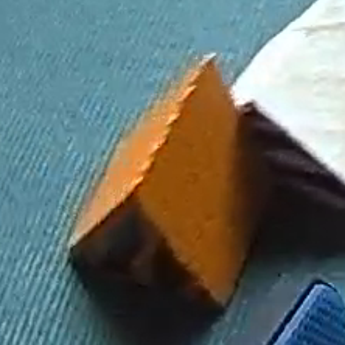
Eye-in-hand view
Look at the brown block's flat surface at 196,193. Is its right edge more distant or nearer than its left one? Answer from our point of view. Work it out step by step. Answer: Normal (right, down, forward): [0.78, 0.22, -0.58]
Result: more distant
